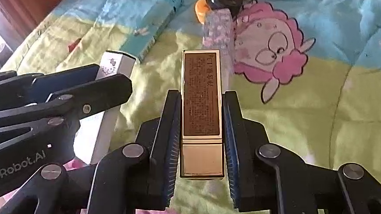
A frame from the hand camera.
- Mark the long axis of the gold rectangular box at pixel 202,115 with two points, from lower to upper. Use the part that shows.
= 202,178 and 202,50
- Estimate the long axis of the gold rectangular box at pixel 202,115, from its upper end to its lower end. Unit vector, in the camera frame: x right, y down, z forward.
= [-0.02, 0.95, -0.31]
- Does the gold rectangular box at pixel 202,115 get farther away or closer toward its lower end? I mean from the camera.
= Closer.
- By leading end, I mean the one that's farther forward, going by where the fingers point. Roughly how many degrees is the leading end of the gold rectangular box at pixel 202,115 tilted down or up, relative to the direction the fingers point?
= Up by 40 degrees.
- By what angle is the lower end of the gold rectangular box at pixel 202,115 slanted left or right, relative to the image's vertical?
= 0 degrees.
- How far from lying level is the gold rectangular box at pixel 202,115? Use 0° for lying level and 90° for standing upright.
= 12 degrees.
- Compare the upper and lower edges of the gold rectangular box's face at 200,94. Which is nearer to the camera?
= Lower.
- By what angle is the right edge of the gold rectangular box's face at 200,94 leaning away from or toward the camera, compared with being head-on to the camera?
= Toward by 9 degrees.
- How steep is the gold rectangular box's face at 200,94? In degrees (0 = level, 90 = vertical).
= 12 degrees.
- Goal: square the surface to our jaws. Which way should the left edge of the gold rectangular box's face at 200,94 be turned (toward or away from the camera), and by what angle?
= Turn it toward the camera by 8 degrees.
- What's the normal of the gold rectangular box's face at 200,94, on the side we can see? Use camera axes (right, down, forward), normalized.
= [-0.18, -0.34, -0.92]
